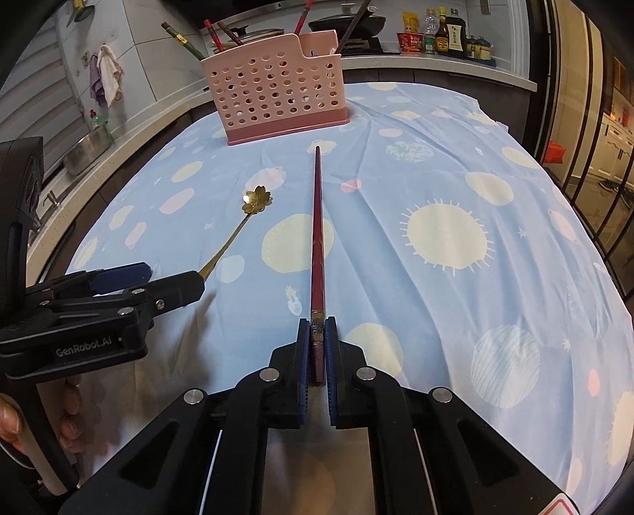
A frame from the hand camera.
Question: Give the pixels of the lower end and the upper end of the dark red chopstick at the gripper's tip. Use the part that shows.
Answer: <318, 385> and <317, 146>

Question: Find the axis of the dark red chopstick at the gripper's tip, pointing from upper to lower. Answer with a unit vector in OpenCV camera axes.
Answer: x=0.00, y=0.76, z=-0.65

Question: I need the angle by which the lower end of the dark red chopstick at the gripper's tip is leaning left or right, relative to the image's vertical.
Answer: 0 degrees.

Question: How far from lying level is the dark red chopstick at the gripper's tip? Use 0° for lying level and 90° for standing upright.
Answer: 1 degree.

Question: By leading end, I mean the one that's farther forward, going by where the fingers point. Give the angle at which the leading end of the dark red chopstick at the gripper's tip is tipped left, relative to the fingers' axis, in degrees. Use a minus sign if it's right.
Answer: 0

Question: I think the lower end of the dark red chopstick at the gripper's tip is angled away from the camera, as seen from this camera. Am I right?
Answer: No.

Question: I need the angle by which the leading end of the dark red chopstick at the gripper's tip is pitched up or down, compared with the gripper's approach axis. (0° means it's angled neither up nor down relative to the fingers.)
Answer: Up by 36 degrees.

